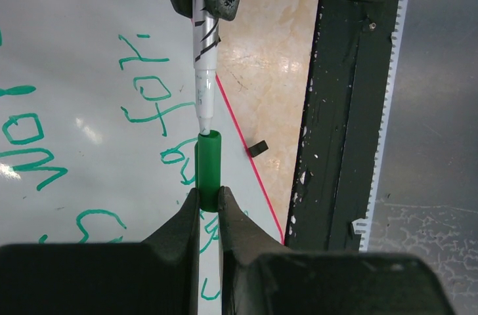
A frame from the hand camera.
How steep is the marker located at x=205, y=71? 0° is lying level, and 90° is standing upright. 24°
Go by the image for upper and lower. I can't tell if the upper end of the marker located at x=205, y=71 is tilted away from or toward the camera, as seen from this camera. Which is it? toward
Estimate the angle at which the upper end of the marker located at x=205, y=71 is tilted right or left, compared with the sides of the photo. 0°
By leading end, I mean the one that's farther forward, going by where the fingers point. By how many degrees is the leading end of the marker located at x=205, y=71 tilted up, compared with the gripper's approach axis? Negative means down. 69
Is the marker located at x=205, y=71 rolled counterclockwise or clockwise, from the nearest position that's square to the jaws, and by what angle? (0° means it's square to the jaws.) 0°
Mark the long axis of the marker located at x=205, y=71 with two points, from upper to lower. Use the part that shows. x=205, y=0 and x=205, y=134
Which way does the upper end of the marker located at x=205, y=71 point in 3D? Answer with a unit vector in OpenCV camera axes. x=0.05, y=-0.88, z=-0.47
